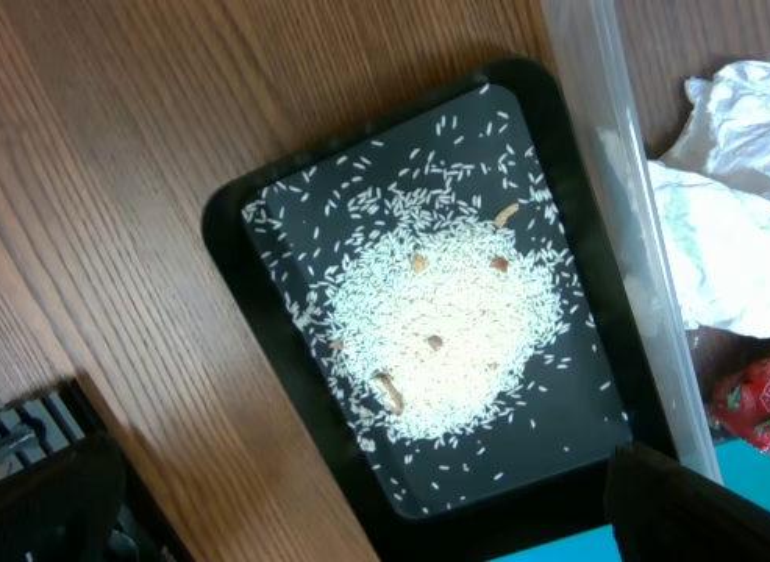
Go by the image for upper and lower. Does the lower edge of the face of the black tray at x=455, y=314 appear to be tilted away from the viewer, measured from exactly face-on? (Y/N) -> Y
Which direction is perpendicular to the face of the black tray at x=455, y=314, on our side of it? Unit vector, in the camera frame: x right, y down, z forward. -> x=-0.02, y=0.31, z=-0.95
